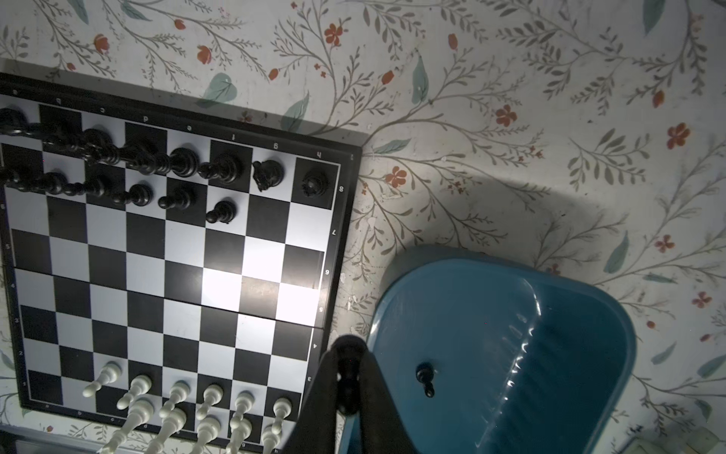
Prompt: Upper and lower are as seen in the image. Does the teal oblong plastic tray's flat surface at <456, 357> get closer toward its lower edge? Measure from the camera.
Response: No

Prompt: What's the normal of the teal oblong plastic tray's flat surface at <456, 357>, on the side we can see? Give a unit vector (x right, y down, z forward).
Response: x=0.00, y=0.24, z=-0.97

